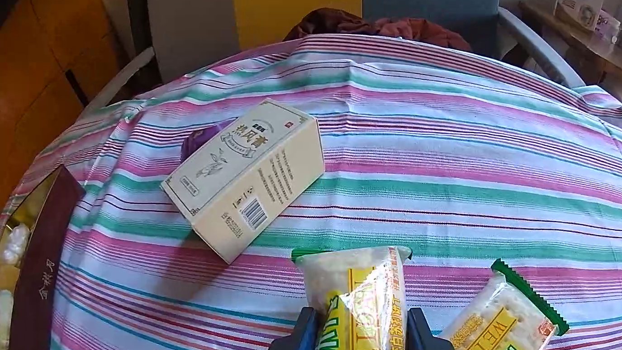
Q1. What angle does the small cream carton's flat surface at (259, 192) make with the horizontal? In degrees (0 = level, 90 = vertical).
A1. 88°.

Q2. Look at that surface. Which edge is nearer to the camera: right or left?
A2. Left.

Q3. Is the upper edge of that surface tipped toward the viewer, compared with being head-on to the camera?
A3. Yes.

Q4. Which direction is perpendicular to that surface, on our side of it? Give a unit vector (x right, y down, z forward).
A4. [0.71, 0.41, -0.58]

